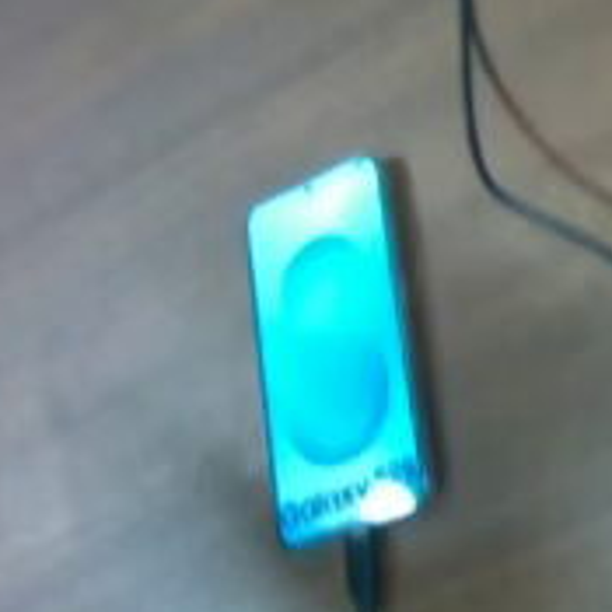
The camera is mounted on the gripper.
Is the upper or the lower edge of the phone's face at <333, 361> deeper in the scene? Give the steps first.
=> Normal (right, down, forward): (-0.70, -0.23, -0.68)
Result: Upper
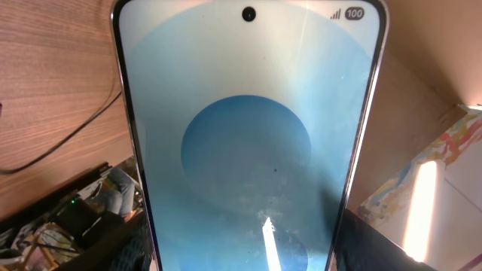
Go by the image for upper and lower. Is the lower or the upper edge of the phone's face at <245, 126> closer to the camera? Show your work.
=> Normal (right, down, forward): (-0.03, 0.35, -0.94)
Result: Upper
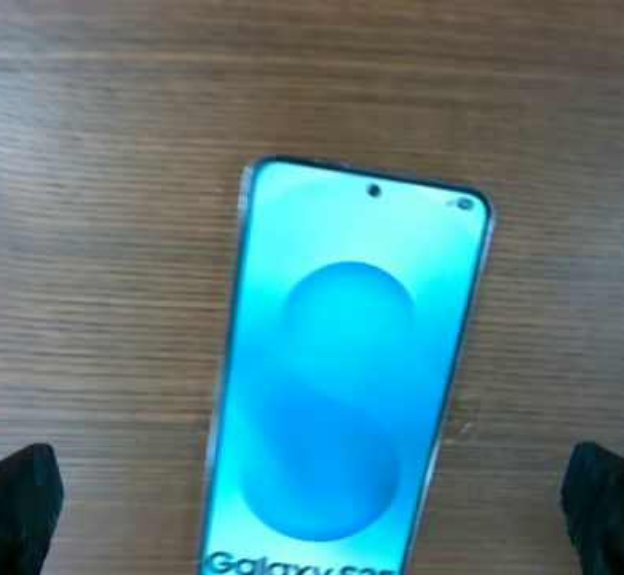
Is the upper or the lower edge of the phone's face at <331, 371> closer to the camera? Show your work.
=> Normal (right, down, forward): (0.02, 0.21, -0.98)
Result: Upper
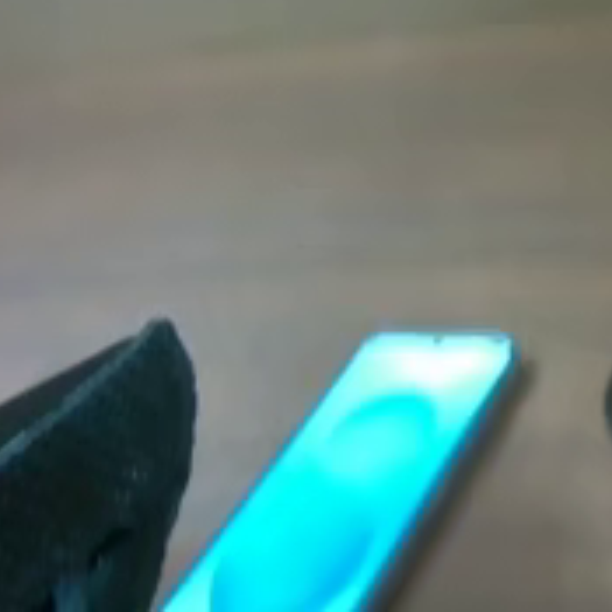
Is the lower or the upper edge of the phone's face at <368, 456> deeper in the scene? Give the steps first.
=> Normal (right, down, forward): (-0.37, -0.78, -0.51)
Result: Upper
